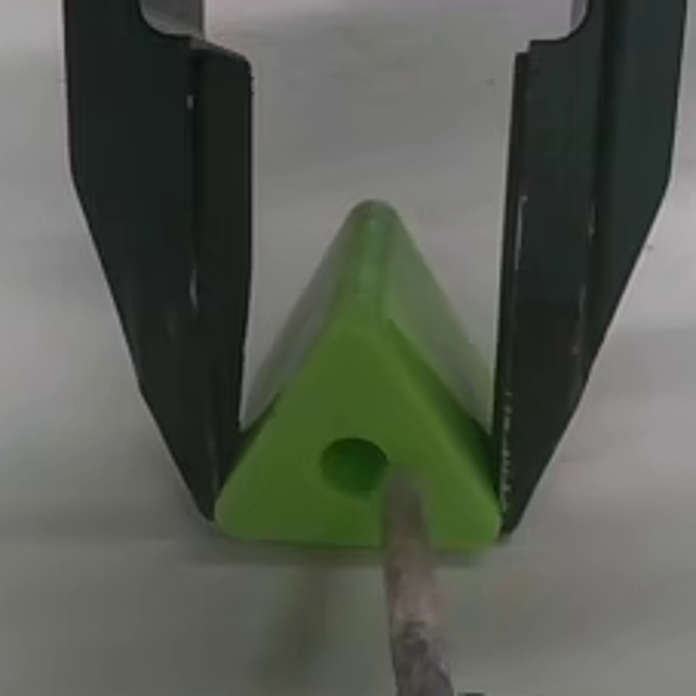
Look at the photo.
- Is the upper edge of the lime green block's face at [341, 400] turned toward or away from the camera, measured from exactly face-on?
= Toward the camera.
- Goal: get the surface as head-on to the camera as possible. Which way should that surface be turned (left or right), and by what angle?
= Turn it right by 7°.
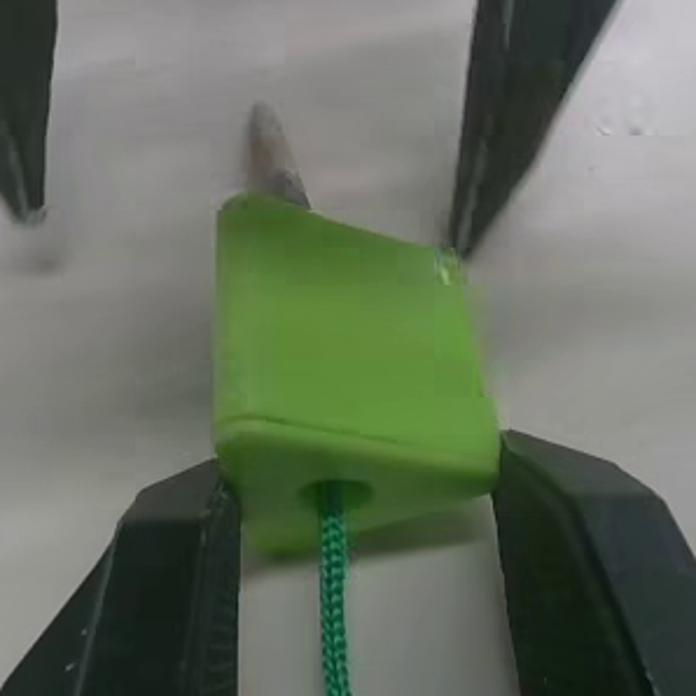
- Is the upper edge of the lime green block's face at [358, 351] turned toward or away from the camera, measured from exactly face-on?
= Away from the camera.
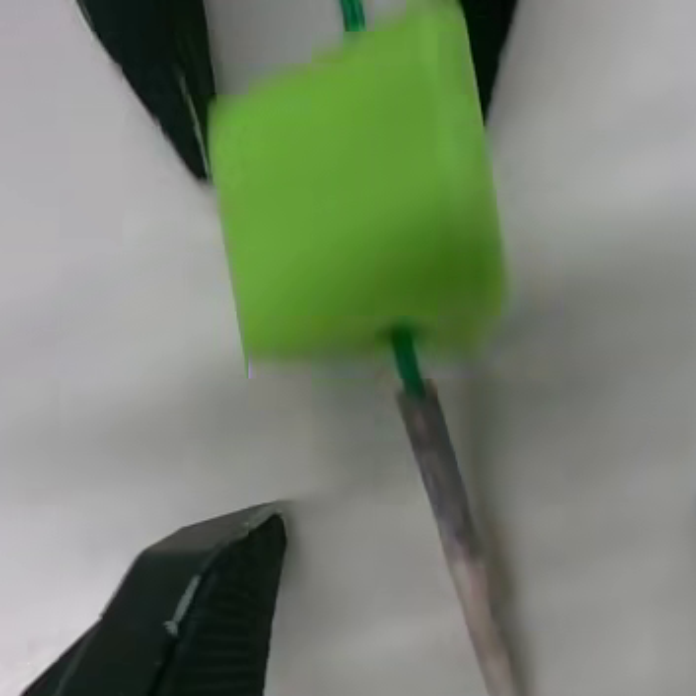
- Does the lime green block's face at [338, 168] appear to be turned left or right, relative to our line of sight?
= Left.
